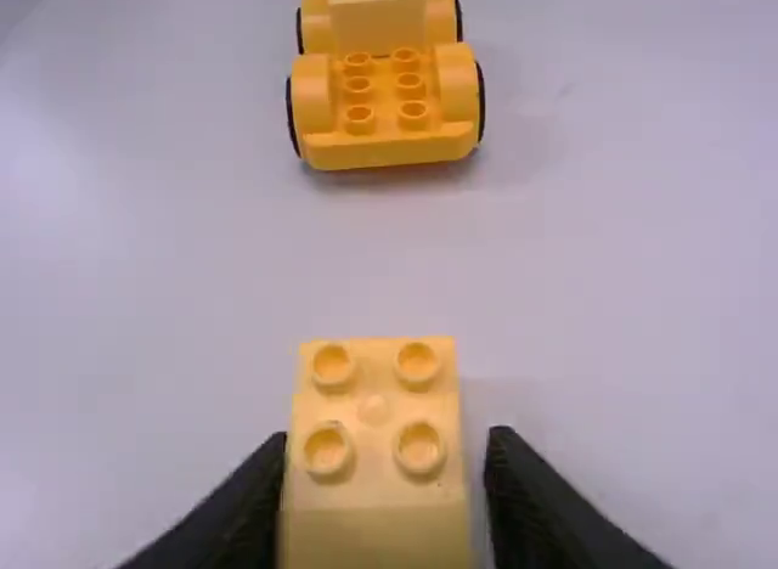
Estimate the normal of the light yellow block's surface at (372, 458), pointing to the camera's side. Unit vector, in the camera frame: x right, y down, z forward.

(0.01, -0.58, -0.81)

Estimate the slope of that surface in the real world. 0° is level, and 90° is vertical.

5°

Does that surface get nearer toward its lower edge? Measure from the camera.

yes

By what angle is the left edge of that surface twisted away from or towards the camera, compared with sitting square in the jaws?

towards by 2°

